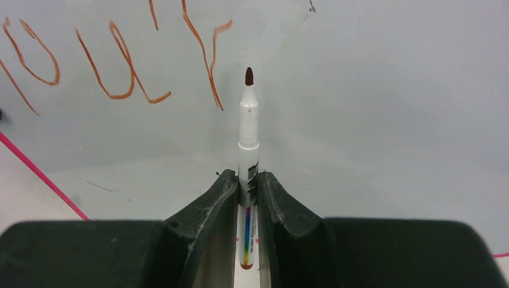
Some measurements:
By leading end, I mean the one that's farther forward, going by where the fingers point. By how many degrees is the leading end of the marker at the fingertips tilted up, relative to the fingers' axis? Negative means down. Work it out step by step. Ends: upper (249, 67); lower (246, 269)
Axis, lower to upper (right, down, forward): (0.02, -0.89, -0.45)
Fingers: (-0.01, -0.77, 0.64)
Result: 67
